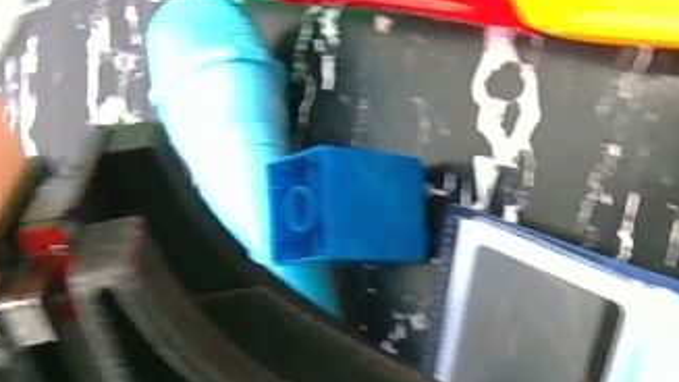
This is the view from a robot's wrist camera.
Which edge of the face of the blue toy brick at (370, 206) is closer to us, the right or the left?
Left.
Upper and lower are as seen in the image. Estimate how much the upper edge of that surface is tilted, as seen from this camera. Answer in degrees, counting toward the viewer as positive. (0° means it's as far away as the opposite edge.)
-9
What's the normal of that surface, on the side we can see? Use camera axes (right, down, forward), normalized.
x=0.61, y=-0.14, z=-0.78
